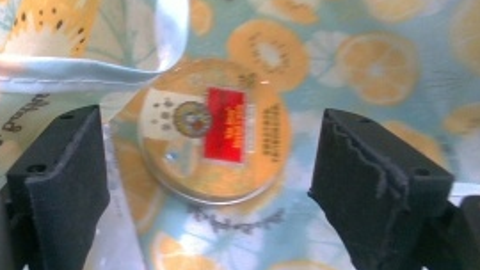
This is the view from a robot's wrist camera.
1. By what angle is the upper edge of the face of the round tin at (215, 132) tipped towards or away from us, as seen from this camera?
away by 25°
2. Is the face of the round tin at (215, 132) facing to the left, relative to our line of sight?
no
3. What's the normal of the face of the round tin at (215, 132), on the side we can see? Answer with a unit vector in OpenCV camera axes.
(0.28, -0.41, -0.87)
